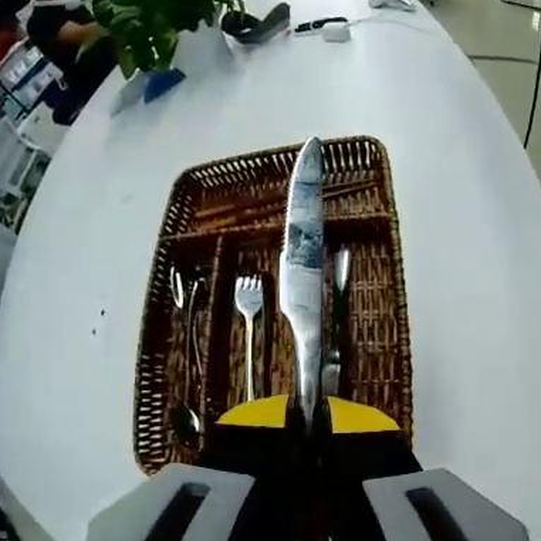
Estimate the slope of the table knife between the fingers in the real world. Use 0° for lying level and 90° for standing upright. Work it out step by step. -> Ends: upper (304, 138); lower (307, 432)
Axis, lower to upper (right, down, forward): [0.03, -0.94, 0.34]
Up: [-0.36, -0.35, -0.87]
Result: 1 degree.
